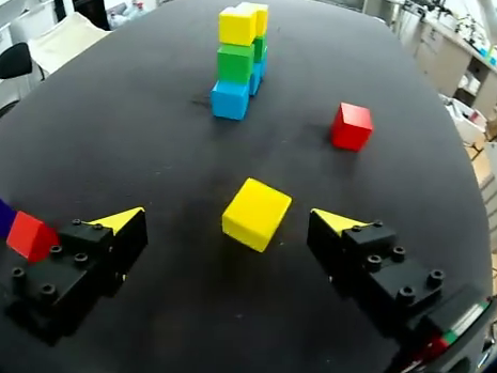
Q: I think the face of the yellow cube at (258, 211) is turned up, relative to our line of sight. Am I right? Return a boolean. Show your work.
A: Normal (right, down, forward): (0.07, -0.46, -0.89)
Result: true
